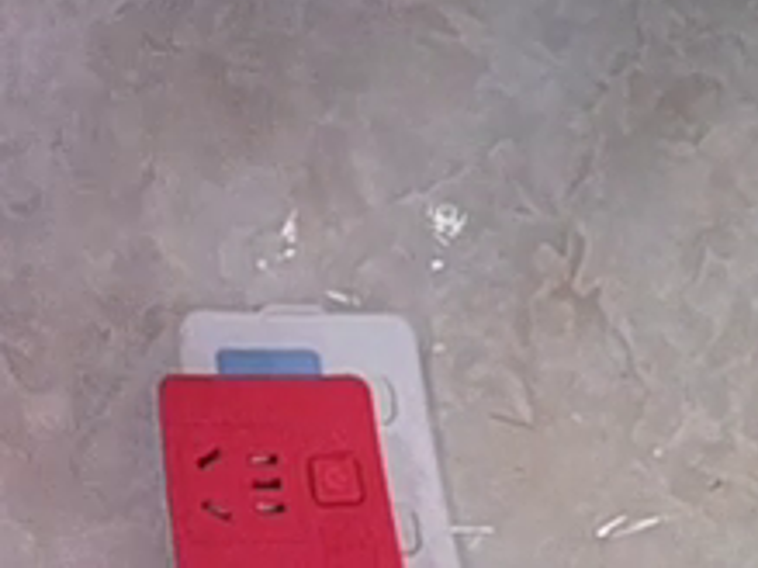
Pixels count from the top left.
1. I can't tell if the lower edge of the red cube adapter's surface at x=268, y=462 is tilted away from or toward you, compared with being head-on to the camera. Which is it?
toward
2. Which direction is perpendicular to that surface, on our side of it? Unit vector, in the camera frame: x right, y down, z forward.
[0.03, -0.42, -0.91]
